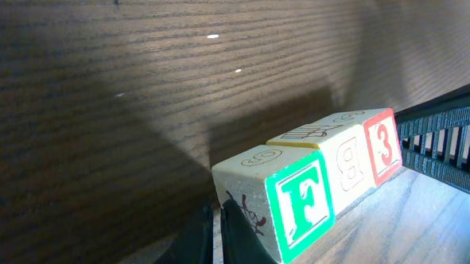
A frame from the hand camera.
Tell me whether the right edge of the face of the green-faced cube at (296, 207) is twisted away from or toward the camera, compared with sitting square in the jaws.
away

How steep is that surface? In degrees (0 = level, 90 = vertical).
3°

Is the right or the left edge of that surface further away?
right

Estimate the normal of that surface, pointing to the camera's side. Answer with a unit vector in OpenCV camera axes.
[0.58, -0.02, -0.81]

